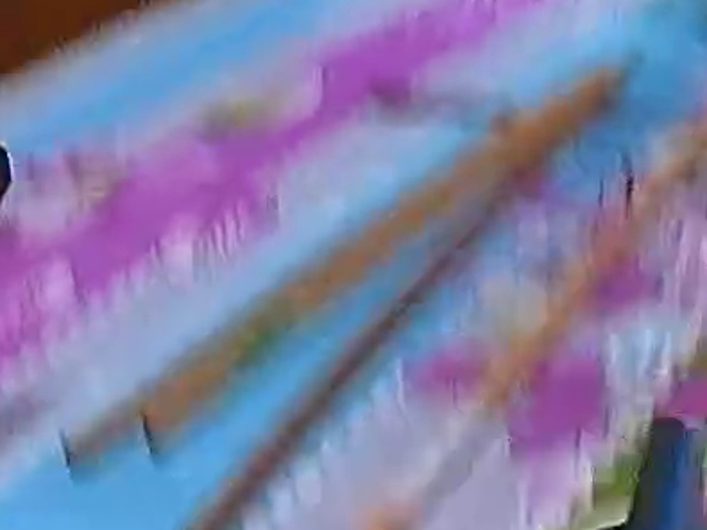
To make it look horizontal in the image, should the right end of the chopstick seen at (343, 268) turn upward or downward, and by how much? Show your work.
Ends: right (621, 71); left (78, 473)
Result: turn it 37° downward
